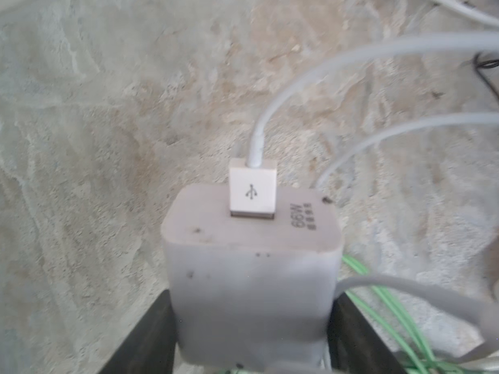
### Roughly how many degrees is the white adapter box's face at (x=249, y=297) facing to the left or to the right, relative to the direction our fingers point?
left by 5°

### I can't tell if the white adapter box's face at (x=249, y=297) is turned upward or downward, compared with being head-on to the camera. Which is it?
down

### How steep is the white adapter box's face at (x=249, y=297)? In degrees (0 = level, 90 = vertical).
37°

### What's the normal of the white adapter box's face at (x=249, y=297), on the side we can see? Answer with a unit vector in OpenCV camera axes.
[-0.08, 0.48, -0.88]

